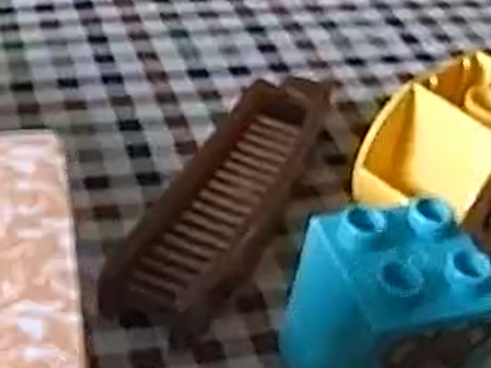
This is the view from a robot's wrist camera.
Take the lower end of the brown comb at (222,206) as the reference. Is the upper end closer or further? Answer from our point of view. Further.
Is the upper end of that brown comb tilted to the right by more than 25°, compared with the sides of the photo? Yes.
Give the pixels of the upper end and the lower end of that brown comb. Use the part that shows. (311,70) and (129,339)
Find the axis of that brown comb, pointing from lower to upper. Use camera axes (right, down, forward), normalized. (0.37, -0.55, 0.75)
